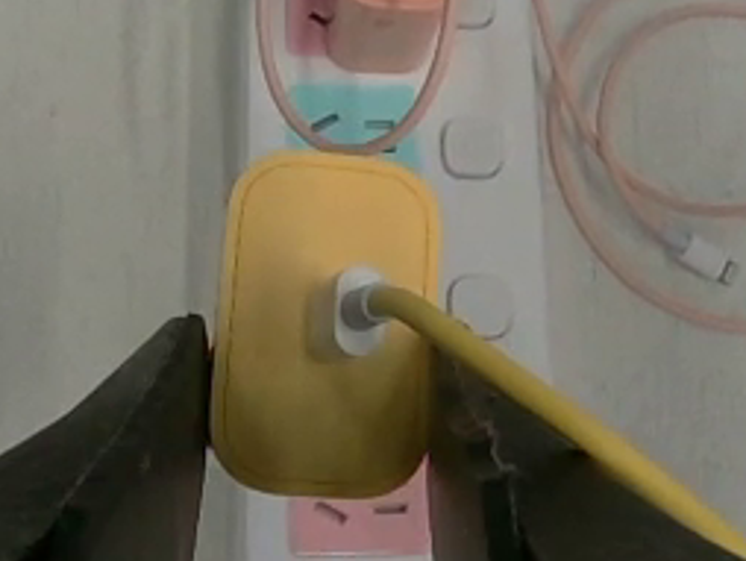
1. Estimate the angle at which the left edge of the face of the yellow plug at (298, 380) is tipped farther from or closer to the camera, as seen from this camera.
3° closer to the camera
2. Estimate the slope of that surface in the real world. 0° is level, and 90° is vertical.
5°
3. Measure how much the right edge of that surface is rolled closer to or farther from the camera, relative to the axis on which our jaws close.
6° farther from the camera
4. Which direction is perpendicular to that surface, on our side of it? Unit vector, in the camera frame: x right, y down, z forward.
[0.11, -0.12, -0.99]
